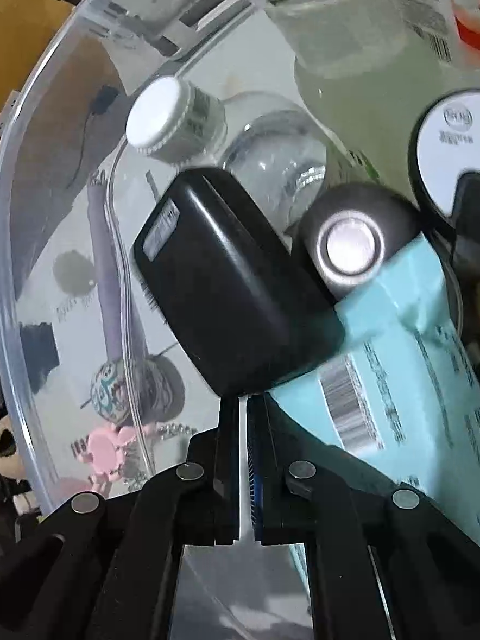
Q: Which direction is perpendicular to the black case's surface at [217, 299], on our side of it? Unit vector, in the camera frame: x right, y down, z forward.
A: (-0.59, 0.23, -0.77)
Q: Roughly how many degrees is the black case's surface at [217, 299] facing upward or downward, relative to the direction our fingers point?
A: 2° downward
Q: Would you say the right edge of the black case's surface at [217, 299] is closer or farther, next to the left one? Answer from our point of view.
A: closer
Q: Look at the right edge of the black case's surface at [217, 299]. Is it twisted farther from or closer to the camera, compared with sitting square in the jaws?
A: closer to the camera
